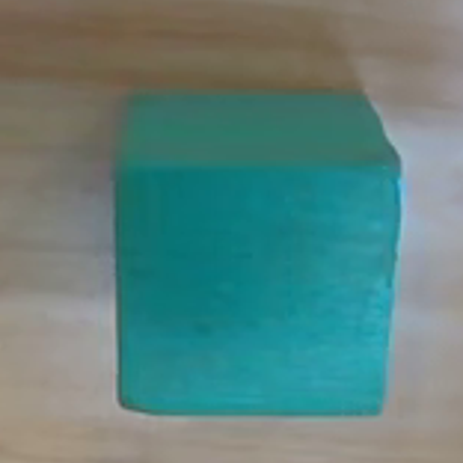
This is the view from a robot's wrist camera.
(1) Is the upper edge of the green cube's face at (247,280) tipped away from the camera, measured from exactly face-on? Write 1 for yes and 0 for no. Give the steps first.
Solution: Normal (right, down, forward): x=0.02, y=0.35, z=-0.94
Result: 0
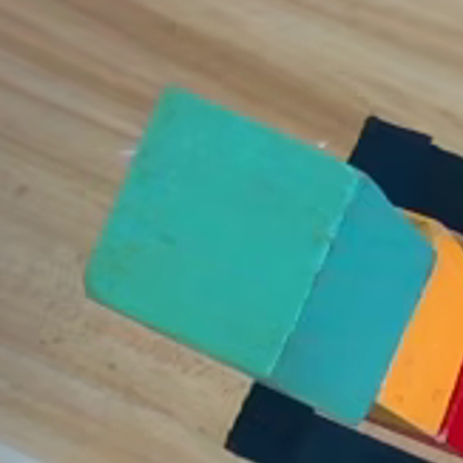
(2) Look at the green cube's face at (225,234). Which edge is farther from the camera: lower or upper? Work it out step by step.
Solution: Normal (right, down, forward): x=-0.46, y=-0.31, z=-0.83
Result: The upper edge
